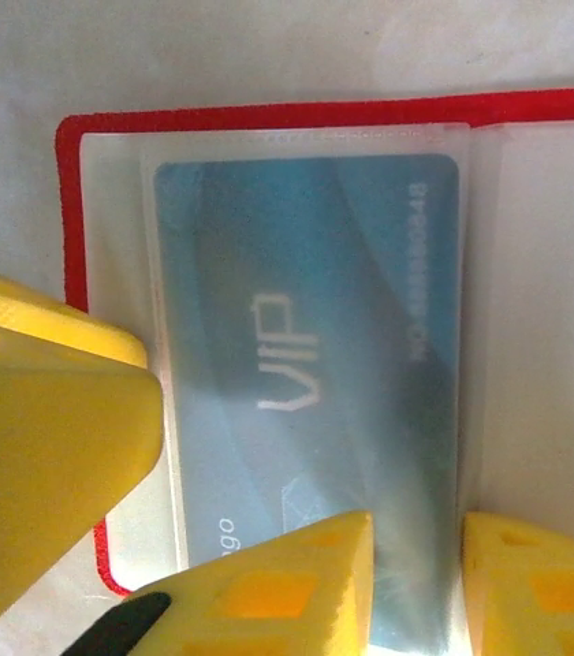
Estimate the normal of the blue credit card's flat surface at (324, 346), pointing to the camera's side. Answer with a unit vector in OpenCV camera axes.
[-0.51, 0.13, -0.85]
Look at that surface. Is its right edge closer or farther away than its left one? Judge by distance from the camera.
closer
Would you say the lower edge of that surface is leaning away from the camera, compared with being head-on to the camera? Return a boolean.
true
